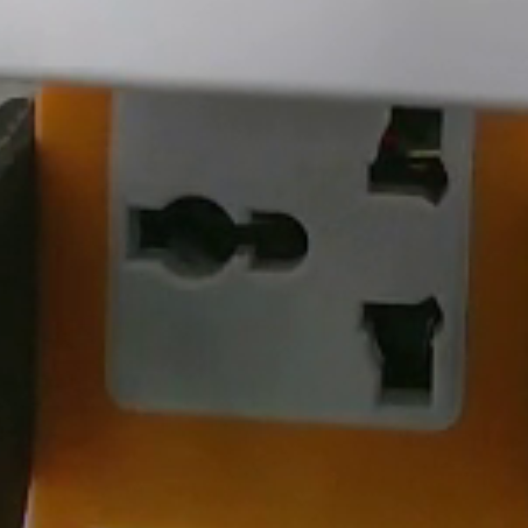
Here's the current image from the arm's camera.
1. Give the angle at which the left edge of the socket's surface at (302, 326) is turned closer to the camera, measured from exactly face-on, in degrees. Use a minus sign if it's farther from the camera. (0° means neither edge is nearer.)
-7
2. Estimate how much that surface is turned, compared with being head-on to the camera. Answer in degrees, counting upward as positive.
-17
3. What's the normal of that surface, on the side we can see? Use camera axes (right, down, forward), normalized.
x=-0.14, y=0.25, z=-0.96
